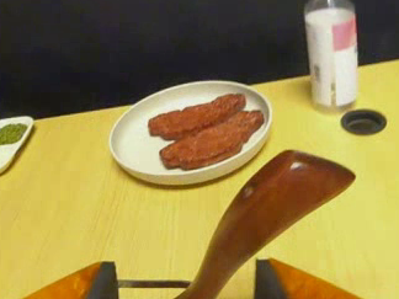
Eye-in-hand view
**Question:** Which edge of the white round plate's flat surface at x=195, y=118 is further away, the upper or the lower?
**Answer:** the upper edge

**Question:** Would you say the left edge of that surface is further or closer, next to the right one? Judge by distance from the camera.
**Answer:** further

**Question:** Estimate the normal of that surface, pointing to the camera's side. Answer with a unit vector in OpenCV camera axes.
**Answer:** [-0.28, -0.74, -0.60]

